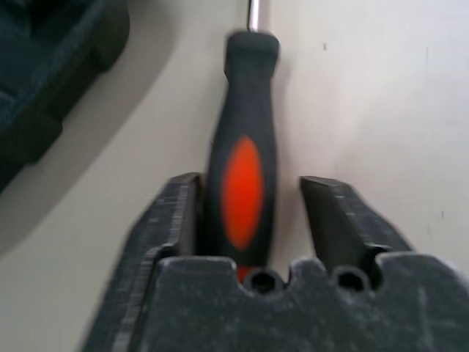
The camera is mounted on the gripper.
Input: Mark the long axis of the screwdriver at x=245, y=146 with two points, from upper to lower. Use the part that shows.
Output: x=256, y=0 and x=236, y=280
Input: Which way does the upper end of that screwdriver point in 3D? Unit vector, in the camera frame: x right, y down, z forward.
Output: (0.07, -0.98, 0.19)
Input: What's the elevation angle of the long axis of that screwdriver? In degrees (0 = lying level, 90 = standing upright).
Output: 1 degree
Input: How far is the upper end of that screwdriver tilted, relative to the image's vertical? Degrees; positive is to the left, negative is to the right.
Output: -4
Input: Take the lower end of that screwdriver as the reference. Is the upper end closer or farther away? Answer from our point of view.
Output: farther away
